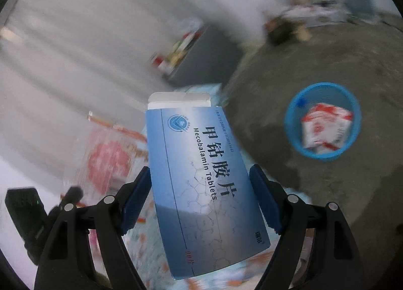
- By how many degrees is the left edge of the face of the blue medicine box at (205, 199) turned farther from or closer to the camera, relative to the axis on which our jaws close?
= Closer by 7°
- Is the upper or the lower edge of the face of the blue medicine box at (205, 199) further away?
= Upper
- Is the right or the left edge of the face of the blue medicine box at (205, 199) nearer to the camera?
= Left
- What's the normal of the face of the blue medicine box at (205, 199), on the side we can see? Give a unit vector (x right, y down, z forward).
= (0.13, -0.53, -0.84)
